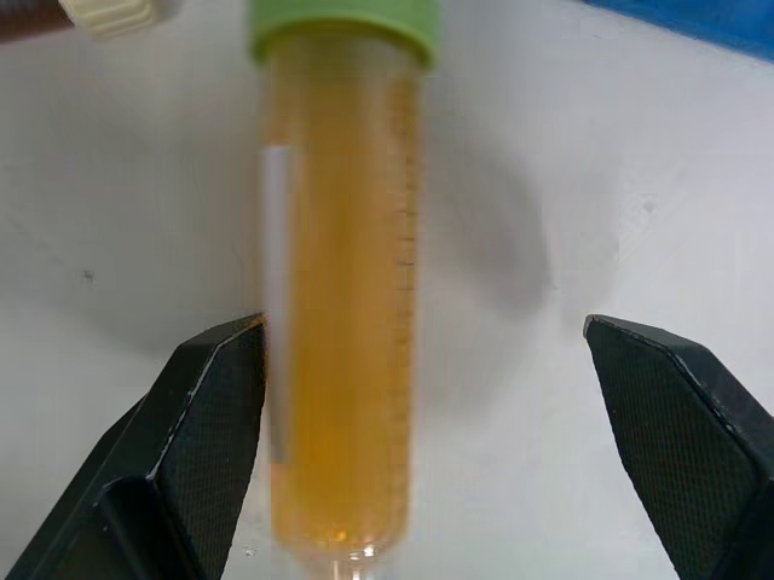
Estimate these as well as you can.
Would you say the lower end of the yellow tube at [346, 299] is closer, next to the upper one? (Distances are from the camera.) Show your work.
Ends: lower [360, 577]; upper [334, 24]
Axis, upper to lower (right, down, forward): x=0.03, y=0.98, z=0.21
Result: no
